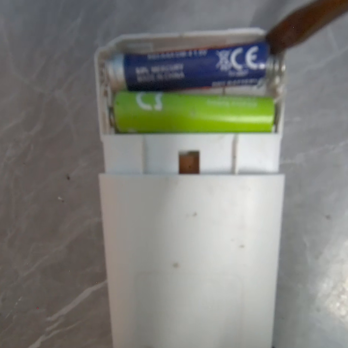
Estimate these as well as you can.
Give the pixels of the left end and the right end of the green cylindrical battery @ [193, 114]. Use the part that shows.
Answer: [113, 113] and [274, 115]
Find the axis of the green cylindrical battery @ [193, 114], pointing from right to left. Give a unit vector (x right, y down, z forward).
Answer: x=-0.99, y=-0.01, z=0.10
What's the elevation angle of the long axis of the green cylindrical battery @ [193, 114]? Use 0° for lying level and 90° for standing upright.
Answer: 13°
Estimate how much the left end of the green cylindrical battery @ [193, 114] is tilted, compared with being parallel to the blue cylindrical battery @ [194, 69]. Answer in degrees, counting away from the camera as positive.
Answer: -3
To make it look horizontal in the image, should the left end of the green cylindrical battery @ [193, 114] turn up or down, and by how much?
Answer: turn it down by 1°
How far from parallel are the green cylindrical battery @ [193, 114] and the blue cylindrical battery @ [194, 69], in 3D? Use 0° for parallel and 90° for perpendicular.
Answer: 6°
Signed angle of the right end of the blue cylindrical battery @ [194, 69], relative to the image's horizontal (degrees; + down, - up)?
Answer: -6
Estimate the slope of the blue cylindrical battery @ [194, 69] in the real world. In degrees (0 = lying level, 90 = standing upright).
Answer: 10°
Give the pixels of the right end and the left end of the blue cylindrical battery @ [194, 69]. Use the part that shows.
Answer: [283, 60] and [107, 77]
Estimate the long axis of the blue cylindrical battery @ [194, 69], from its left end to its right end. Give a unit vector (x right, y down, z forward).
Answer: x=0.98, y=-0.06, z=-0.17
